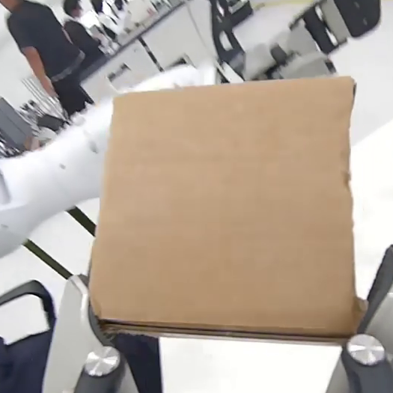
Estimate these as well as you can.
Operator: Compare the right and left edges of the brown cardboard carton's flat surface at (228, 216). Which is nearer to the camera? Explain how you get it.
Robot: Normal (right, down, forward): (-0.25, -0.39, -0.89)
Result: The right edge
